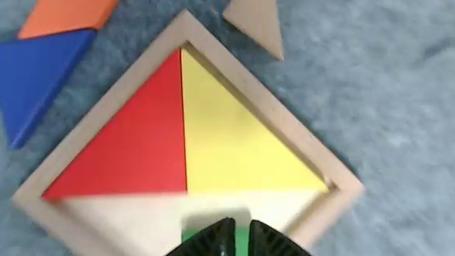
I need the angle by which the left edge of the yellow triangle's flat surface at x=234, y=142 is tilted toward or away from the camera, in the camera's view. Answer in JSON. {"direction": "toward", "degrees": 1}
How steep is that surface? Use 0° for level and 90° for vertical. 2 degrees
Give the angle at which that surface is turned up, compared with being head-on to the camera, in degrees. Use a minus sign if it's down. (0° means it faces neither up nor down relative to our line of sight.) -4
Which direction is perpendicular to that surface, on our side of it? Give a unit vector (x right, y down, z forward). [-0.01, 0.02, -1.00]
